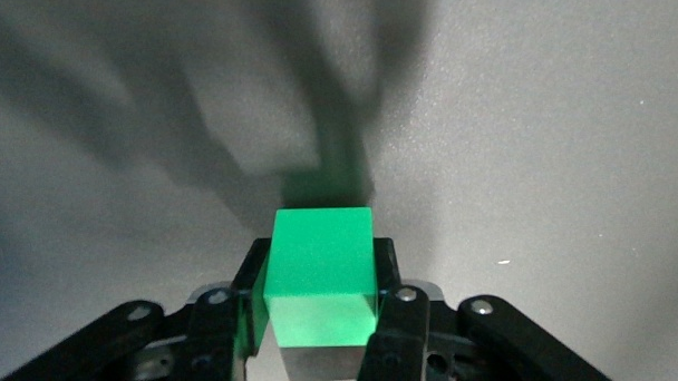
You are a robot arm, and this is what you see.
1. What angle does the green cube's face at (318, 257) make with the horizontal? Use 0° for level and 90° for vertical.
90°
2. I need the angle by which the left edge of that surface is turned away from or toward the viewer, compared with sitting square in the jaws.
1° toward
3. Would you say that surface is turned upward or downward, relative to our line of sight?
up
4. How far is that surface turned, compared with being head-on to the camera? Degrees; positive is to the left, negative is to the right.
3
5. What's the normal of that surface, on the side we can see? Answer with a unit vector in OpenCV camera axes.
x=-0.01, y=-0.68, z=-0.74
